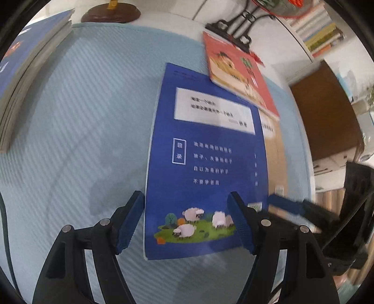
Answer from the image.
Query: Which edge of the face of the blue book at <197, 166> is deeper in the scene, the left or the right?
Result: right
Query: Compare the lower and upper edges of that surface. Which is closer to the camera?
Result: lower
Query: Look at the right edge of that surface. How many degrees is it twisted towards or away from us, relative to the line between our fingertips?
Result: away by 22°
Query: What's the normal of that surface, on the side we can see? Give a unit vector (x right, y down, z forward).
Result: (0.39, -0.28, -0.88)
